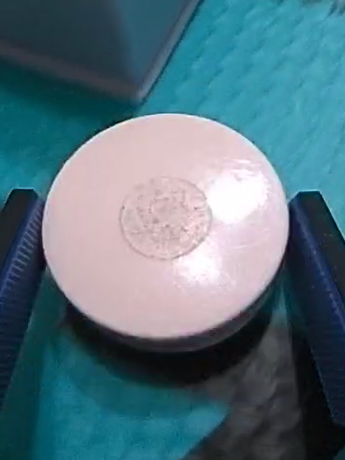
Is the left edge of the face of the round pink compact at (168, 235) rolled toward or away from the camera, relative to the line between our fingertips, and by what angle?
6 degrees away from the camera

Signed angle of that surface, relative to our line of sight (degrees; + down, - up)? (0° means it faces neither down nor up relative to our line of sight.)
-20

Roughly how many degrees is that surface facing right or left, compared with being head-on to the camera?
6 degrees left

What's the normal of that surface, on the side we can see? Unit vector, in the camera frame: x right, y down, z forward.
[-0.10, -0.34, -0.93]

